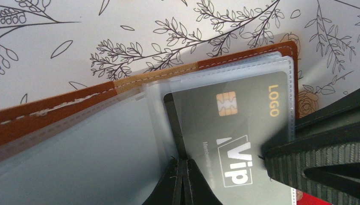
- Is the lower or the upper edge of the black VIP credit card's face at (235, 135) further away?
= the lower edge
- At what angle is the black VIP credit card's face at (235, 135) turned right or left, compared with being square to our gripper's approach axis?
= right by 1 degree
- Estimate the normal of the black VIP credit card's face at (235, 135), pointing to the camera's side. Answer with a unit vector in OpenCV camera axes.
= [0.00, 0.33, -0.94]
